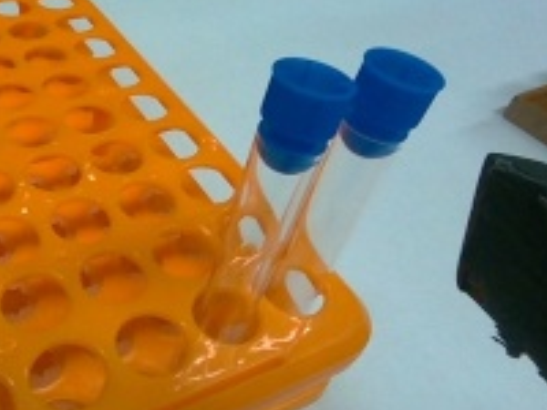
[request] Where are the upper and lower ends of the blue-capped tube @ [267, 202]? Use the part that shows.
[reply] [317, 63] and [216, 341]
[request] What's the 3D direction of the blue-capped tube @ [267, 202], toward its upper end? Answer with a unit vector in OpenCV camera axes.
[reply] (0.26, -0.70, -0.67)
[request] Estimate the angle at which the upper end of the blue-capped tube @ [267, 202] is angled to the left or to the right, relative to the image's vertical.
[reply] 20° right
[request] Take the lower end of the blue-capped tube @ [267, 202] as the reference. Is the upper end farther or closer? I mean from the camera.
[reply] Closer
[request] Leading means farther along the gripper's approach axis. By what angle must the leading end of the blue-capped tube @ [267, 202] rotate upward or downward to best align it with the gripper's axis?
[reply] Turn it 67° up
